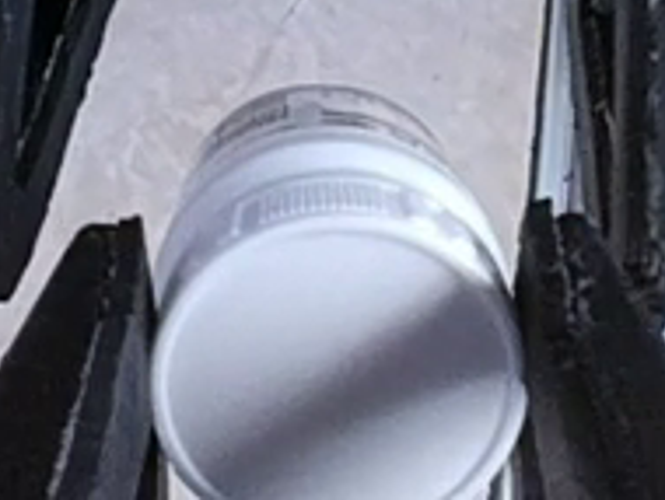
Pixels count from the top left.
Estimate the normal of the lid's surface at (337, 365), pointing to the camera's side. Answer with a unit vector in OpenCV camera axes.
x=0.05, y=0.27, z=-0.96
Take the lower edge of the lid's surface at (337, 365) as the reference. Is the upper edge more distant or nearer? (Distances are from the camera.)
nearer
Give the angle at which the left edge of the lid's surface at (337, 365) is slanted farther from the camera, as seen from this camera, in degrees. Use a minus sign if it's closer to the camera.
-3
